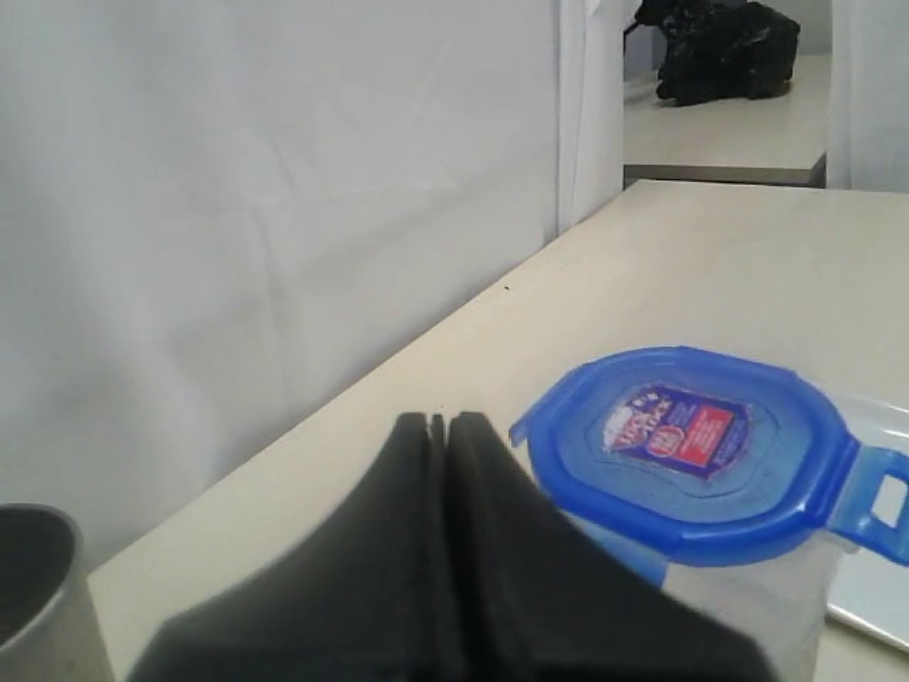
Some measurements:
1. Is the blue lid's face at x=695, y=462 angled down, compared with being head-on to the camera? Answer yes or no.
No.
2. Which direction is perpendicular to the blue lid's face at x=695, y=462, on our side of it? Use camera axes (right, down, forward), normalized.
(-0.16, -0.85, -0.50)
